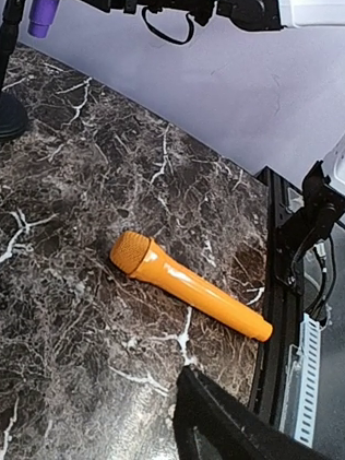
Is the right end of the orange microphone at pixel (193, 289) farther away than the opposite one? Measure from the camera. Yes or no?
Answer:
yes
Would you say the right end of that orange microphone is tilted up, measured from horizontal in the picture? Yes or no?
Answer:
no
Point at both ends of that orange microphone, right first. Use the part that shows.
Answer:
(269, 336) and (115, 242)
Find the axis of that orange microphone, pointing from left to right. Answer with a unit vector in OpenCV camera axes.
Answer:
(0.80, 0.50, 0.34)
